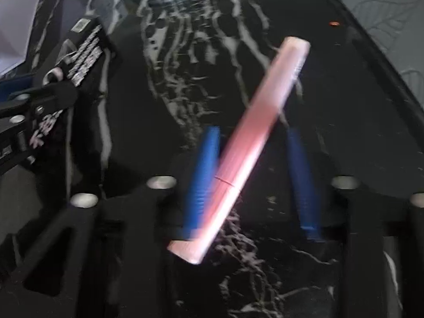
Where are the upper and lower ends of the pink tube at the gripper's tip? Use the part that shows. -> (295, 36) and (191, 263)
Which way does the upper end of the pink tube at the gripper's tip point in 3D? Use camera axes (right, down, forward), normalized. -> [0.44, -0.88, 0.15]
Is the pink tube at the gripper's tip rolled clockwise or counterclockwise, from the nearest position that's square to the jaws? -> clockwise
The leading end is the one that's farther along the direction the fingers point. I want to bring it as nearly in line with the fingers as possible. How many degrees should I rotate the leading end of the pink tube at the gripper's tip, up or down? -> turn it 41° down
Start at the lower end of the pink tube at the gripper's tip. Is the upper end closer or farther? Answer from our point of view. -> farther
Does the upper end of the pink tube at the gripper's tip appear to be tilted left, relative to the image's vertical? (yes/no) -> no
